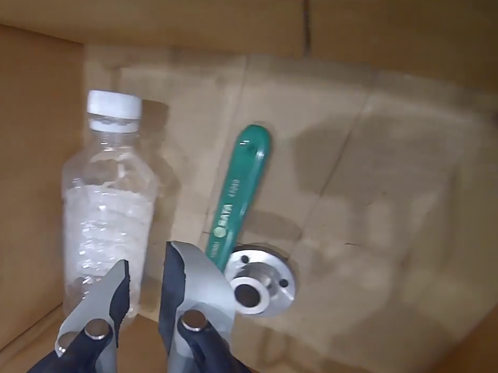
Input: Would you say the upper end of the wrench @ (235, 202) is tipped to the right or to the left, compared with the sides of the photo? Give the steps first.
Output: Ends: upper (260, 125); lower (213, 268)
Result: To the right
